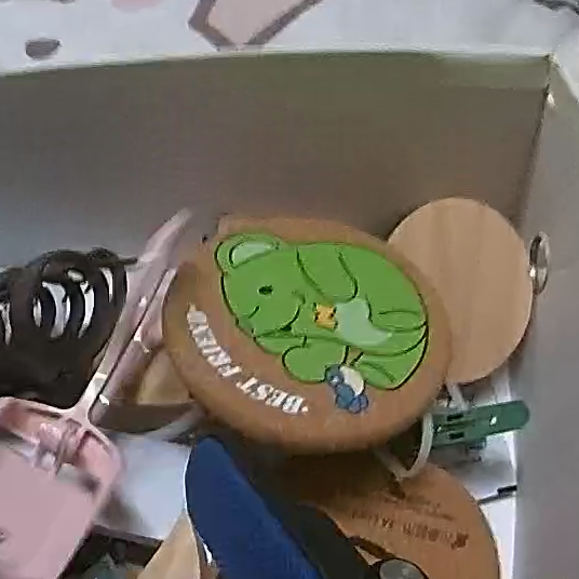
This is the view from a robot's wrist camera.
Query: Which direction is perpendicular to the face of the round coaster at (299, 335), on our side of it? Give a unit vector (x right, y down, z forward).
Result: [0.14, -0.72, -0.68]
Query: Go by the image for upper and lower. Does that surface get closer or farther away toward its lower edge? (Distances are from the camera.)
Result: Closer.
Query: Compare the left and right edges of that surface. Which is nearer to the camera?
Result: Left.
